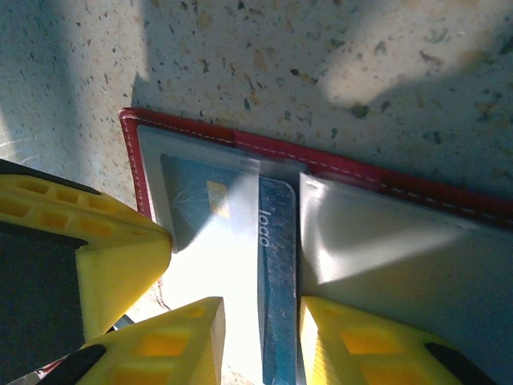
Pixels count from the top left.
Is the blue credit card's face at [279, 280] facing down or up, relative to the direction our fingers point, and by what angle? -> 1° up.
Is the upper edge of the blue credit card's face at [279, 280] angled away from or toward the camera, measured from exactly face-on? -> Toward.
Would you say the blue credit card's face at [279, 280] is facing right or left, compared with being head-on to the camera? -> Left.
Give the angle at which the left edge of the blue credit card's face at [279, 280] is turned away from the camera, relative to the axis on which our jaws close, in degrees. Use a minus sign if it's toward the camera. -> 34
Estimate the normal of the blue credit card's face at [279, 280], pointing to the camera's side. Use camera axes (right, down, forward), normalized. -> [-0.56, 0.35, -0.75]
